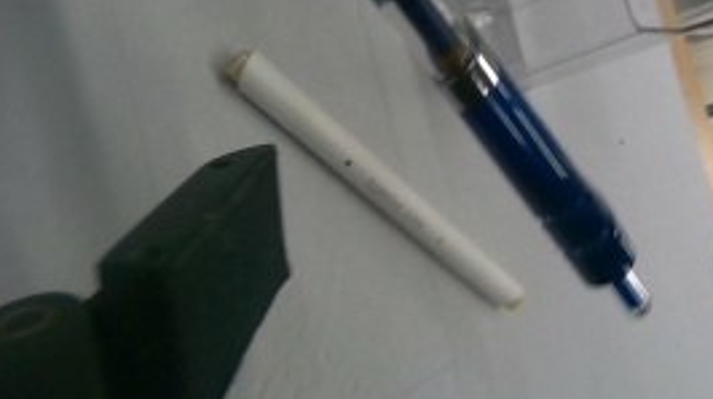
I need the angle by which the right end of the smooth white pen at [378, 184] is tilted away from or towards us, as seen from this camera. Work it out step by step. Ends: right [518, 304]; left [234, 59]
Axis, left to right (right, down, forward): x=0.70, y=0.59, z=0.40
Result: 27° away from us
